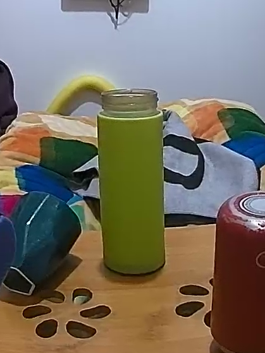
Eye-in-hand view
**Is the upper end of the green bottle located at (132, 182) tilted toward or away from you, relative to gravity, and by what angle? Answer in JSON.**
{"direction": "away", "degrees": 1}

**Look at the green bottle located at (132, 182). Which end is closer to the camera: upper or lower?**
the upper end

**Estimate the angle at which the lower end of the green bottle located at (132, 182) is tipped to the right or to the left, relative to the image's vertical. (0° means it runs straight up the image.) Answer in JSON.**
{"direction": "right", "degrees": 1}

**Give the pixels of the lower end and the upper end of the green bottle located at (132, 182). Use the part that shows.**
(134, 274) and (131, 89)

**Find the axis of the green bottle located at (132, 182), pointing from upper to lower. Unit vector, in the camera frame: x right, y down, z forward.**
x=0.01, y=0.94, z=0.34

